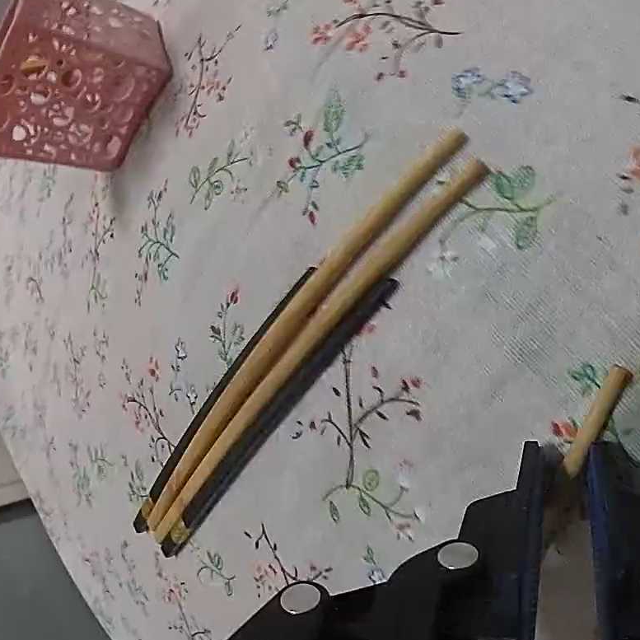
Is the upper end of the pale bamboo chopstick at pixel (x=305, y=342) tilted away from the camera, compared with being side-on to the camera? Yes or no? No
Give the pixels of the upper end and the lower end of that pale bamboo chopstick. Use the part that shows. (x=483, y=163) and (x=155, y=541)
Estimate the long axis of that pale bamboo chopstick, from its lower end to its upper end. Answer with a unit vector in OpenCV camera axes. [0.59, -0.63, -0.52]
